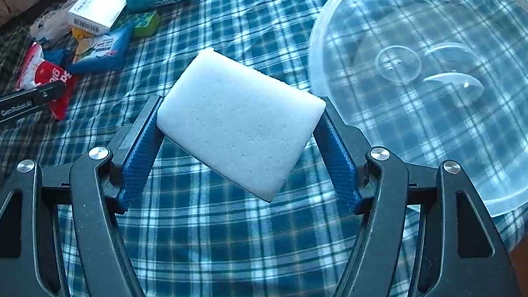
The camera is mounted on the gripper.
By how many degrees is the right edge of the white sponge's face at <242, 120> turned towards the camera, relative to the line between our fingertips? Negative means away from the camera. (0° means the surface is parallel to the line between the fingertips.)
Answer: 7
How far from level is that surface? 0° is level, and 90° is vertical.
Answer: 22 degrees.
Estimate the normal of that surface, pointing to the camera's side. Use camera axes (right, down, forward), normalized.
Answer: x=-0.03, y=-0.05, z=-1.00
